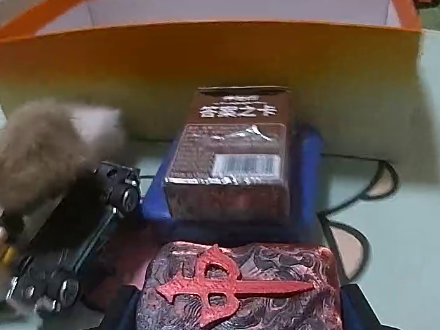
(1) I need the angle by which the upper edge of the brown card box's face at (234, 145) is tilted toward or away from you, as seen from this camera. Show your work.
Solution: Normal (right, down, forward): [-0.14, -0.74, -0.66]
Result: 51° away.
